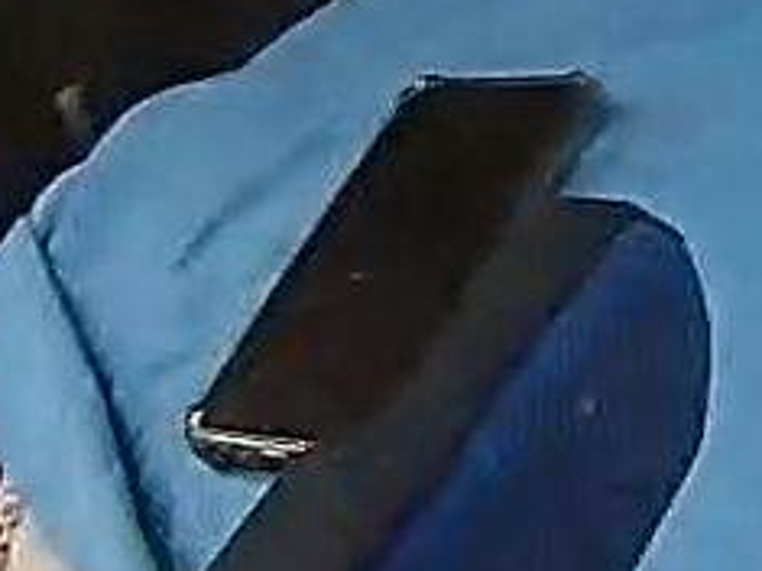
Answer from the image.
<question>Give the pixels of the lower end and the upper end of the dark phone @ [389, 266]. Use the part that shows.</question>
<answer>[226, 478] and [559, 57]</answer>
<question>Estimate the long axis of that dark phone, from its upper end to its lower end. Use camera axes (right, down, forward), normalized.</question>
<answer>x=-0.58, y=0.69, z=-0.43</answer>
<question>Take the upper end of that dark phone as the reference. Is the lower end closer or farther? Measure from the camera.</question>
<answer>closer</answer>
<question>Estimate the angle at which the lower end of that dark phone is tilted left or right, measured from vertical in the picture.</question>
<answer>38° left</answer>
